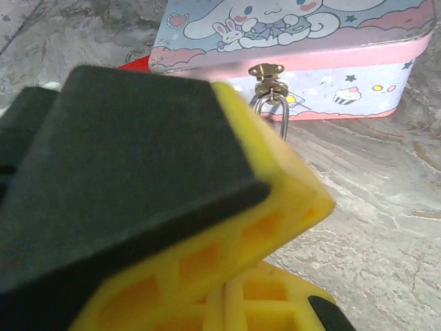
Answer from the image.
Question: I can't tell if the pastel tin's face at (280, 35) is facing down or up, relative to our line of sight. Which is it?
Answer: up

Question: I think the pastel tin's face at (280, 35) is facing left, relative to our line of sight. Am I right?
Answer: yes

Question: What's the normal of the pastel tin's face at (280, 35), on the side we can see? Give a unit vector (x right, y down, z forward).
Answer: (-0.34, -0.38, -0.86)

